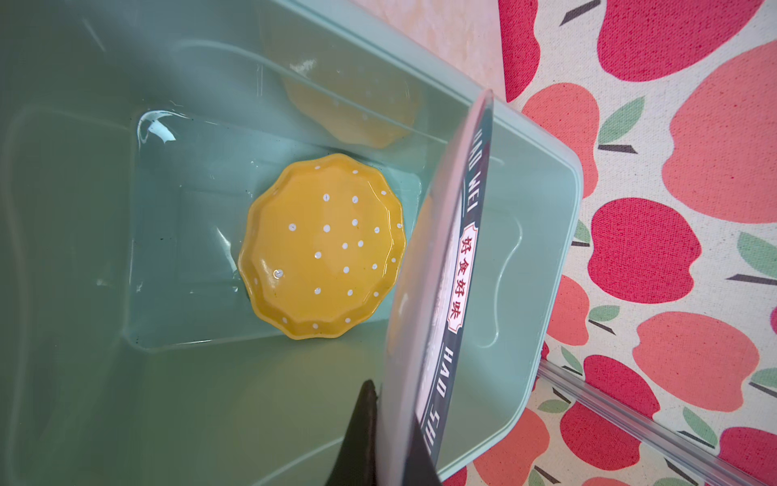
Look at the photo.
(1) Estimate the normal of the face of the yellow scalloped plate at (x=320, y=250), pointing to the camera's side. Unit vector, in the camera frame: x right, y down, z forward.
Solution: (0.59, 0.23, -0.78)
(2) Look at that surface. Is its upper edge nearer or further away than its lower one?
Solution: Nearer.
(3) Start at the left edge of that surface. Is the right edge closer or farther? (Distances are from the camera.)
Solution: Farther.
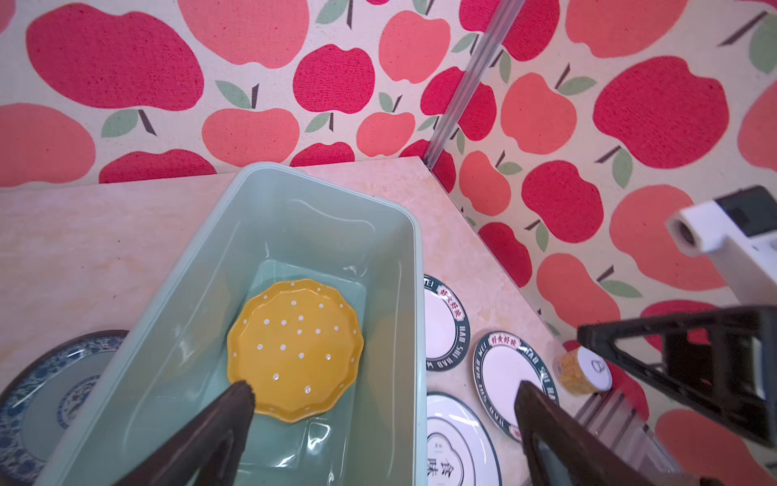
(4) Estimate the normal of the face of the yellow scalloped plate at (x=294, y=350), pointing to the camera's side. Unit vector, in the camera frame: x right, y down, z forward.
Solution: (0.33, -0.57, -0.75)
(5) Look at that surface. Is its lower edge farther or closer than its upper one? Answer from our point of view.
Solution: Closer.
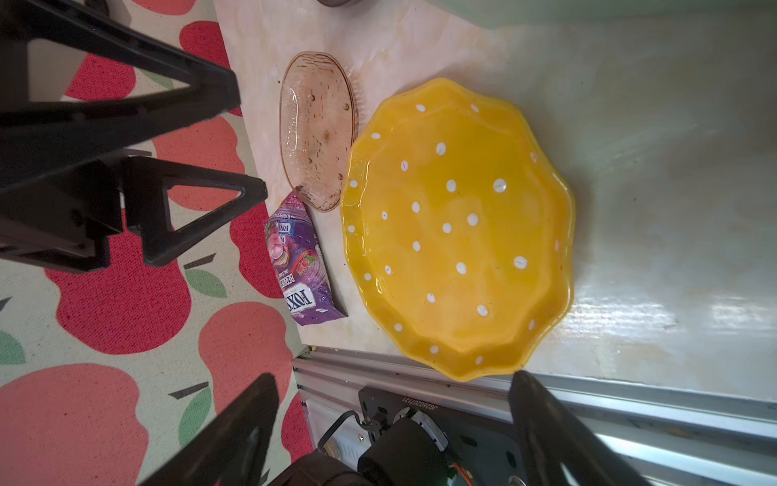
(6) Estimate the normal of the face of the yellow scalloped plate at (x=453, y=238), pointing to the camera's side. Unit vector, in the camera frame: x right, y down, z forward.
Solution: (-0.71, 0.20, -0.67)
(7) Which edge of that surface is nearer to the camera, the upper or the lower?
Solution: The upper edge.
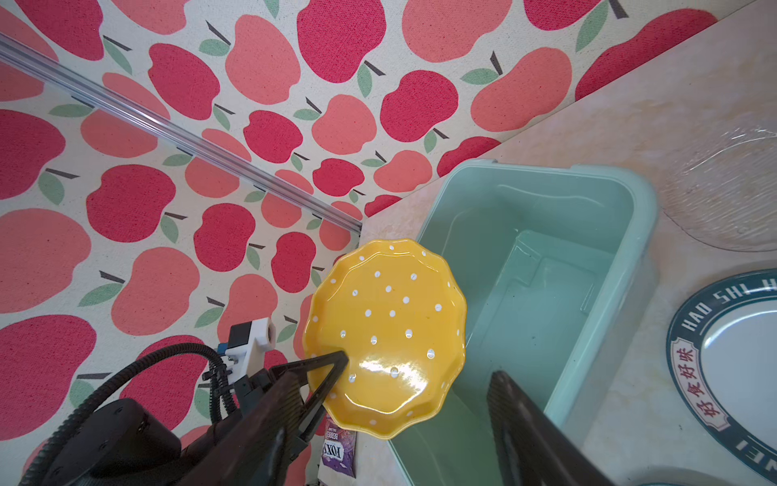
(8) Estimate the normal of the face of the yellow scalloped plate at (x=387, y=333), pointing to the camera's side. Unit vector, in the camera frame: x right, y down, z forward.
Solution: (-0.34, -0.34, -0.88)
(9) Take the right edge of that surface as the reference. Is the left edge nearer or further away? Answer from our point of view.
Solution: Further away.
